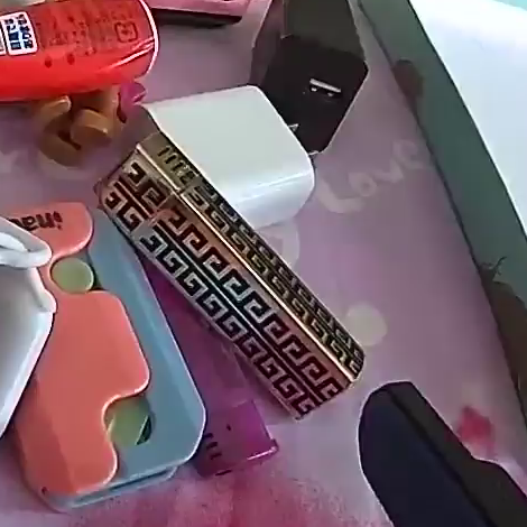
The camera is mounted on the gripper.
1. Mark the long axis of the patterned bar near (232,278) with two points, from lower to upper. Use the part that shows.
(337,398) and (124,159)
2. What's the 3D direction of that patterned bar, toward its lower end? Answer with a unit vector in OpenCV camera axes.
x=0.67, y=0.74, z=0.09
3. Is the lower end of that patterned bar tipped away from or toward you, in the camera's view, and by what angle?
4 degrees away from me.
